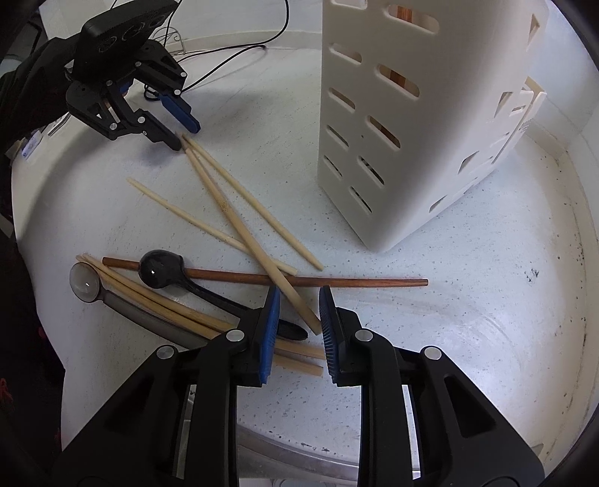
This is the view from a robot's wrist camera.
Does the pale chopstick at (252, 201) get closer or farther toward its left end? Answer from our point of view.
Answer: Farther
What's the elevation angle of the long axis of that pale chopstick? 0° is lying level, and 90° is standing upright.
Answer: 0°
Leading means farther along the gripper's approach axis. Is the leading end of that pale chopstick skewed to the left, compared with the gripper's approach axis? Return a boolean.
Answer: True
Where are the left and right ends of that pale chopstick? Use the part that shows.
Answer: (183, 132) and (322, 269)
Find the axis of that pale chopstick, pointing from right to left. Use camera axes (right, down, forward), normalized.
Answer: [-0.68, -0.66, 0.31]
